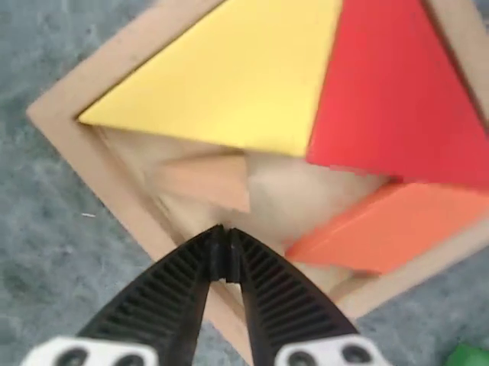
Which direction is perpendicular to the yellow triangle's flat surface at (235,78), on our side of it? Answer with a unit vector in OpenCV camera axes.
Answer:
x=-0.01, y=0.26, z=-0.97
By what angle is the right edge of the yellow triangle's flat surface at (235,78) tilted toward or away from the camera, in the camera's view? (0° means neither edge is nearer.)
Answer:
Toward by 2 deg.
